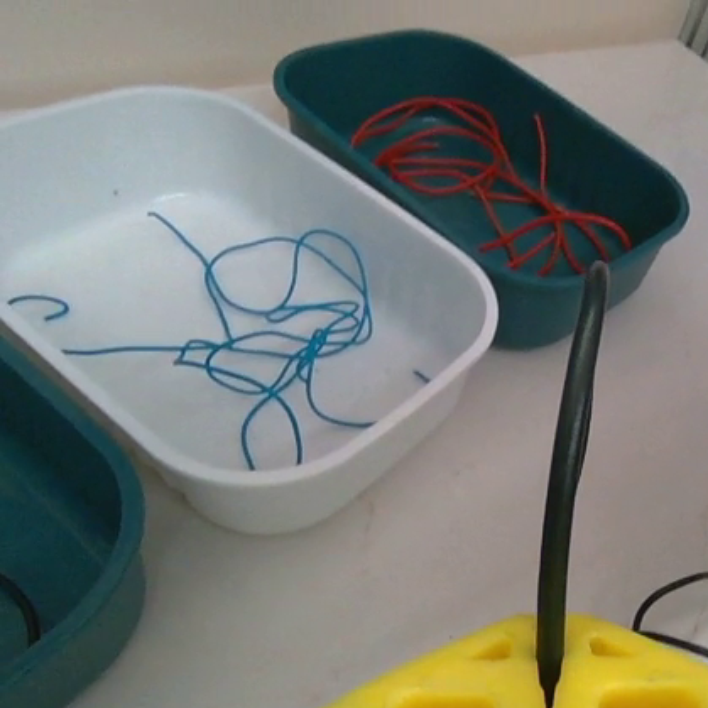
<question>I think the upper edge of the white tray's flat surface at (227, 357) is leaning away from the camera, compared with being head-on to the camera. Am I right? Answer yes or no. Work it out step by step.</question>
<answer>Normal (right, down, forward): (0.02, -0.66, -0.75)
Result: Yes.</answer>
